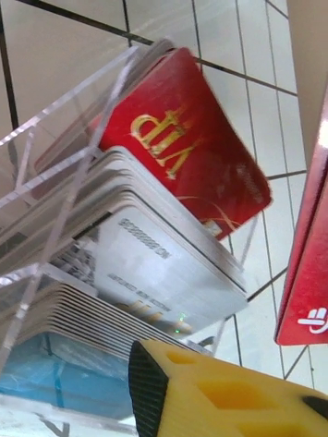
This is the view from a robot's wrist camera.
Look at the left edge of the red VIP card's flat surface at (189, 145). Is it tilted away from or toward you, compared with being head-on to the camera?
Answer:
toward me
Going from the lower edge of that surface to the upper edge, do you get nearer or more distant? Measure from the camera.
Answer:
nearer
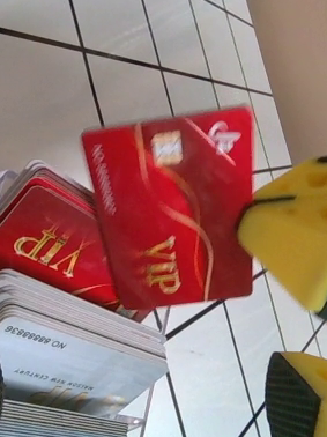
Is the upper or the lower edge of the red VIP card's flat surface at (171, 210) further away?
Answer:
the lower edge
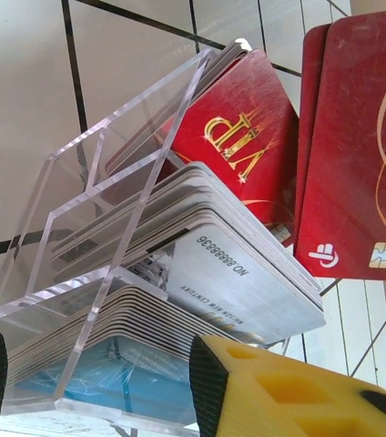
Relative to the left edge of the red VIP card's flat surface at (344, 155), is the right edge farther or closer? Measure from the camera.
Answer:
farther
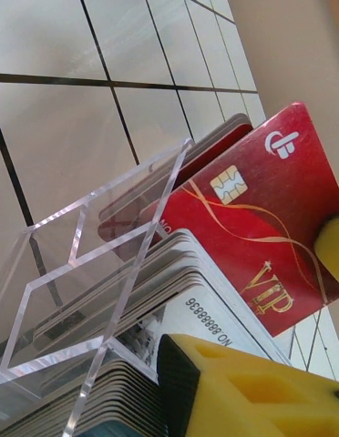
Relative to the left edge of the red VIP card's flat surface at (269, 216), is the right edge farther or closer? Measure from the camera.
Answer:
farther
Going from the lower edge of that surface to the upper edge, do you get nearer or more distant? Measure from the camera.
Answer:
nearer
